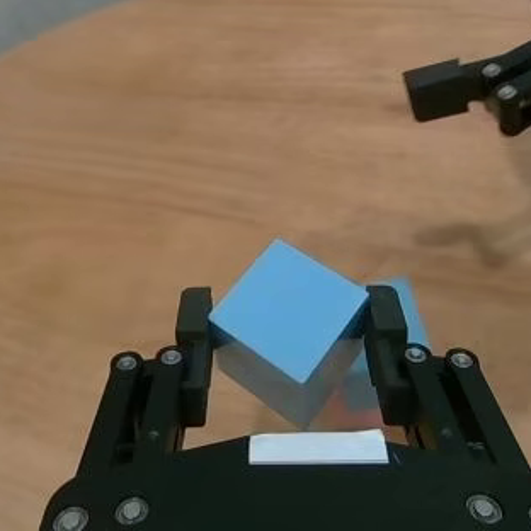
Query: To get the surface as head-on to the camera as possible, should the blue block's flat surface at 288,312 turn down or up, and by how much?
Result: turn it down by 27 degrees
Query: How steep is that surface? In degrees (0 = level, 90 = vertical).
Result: 8 degrees
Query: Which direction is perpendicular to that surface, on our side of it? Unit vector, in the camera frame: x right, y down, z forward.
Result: [-0.03, -0.51, -0.86]
